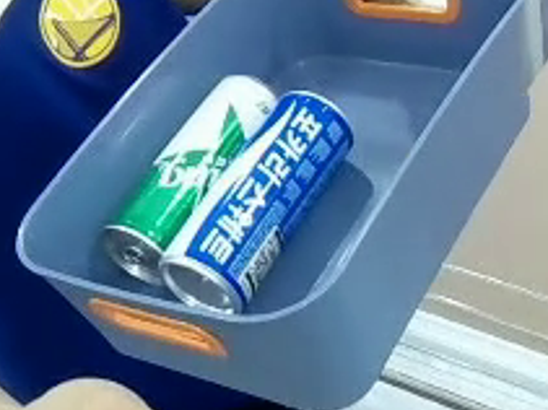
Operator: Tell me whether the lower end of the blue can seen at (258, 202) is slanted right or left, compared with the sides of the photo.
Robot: left
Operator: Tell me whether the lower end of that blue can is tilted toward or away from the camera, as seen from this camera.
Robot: toward
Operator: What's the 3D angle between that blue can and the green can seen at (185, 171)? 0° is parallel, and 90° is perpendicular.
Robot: 2°
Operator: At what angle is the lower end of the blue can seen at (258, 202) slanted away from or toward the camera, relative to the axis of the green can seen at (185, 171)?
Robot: 2° away
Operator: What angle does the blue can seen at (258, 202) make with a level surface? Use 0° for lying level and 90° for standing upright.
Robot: 1°
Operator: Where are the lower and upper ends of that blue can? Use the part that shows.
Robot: (189, 304) and (329, 102)
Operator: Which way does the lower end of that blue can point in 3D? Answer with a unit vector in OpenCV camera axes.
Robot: (-0.48, 0.73, -0.49)
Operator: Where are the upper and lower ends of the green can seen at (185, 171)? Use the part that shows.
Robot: (256, 78) and (117, 265)
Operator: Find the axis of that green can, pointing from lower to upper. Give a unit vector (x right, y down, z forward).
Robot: (0.47, -0.71, 0.52)
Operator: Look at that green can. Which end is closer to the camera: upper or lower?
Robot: lower
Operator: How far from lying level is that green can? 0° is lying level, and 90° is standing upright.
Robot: 3°
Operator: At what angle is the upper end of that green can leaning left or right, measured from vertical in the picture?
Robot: 37° right
